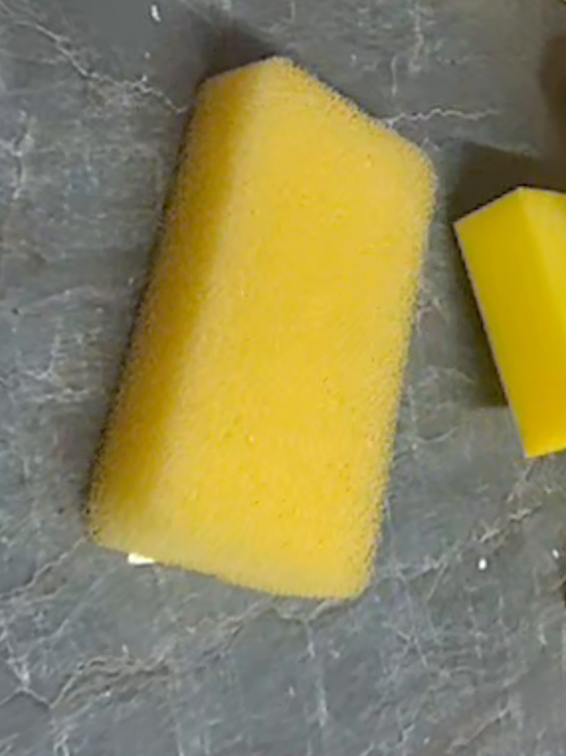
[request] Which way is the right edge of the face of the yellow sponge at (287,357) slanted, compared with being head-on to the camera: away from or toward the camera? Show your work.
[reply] Normal (right, down, forward): (0.67, -0.05, -0.74)
Result: Away from the camera
